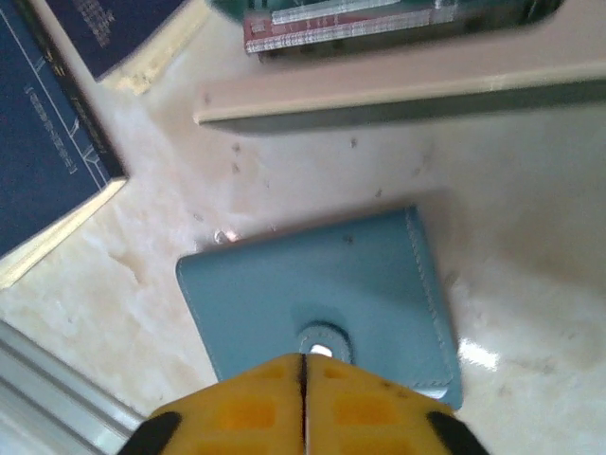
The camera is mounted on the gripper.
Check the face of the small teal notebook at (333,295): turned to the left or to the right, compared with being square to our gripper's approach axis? to the left
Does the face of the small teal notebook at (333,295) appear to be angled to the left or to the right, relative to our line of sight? to the left
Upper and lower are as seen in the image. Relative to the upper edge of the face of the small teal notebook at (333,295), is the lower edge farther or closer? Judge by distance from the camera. farther
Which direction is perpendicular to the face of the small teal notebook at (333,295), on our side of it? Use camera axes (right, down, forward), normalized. x=-0.34, y=0.21, z=-0.91
